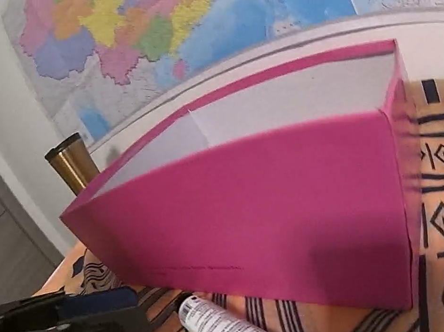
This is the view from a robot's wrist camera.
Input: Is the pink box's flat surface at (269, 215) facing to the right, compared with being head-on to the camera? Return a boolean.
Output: False
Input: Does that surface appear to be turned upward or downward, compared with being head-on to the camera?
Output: Downward
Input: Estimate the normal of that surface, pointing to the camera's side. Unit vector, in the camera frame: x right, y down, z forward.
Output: [-0.47, 0.54, -0.70]
